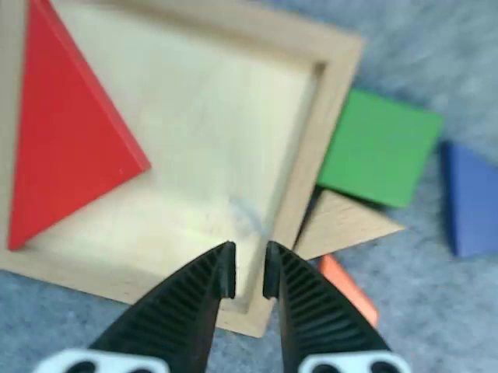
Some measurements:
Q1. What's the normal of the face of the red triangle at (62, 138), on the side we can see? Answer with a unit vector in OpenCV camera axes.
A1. (-0.06, 0.30, -0.95)

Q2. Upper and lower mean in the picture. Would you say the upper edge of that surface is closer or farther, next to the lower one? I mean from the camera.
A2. closer

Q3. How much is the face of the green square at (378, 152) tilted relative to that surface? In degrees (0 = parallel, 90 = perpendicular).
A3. 3 deg

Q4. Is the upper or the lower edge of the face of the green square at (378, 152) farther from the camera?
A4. the lower edge

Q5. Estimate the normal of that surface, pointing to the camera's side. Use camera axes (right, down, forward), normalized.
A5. (-0.03, 0.34, -0.94)

